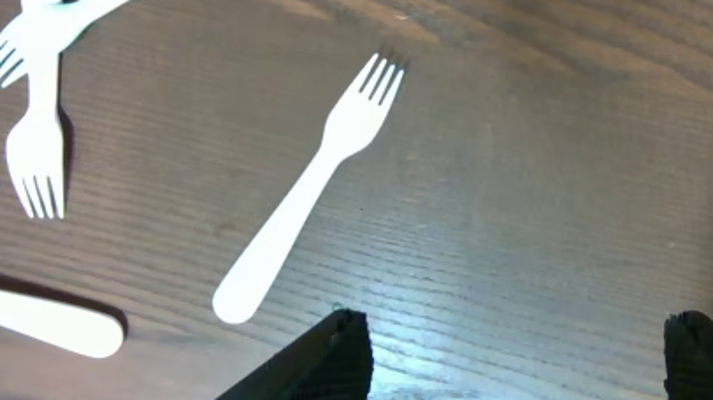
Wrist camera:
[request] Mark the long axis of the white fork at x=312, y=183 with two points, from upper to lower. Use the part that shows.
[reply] x=393, y=61 and x=221, y=320
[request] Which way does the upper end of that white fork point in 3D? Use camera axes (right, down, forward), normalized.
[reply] (0.53, -0.83, -0.19)
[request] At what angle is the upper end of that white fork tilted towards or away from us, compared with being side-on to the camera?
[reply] Towards by 13°.
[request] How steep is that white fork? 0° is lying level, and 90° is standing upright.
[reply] 0°.
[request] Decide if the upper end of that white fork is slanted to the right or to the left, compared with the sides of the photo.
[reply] Right.
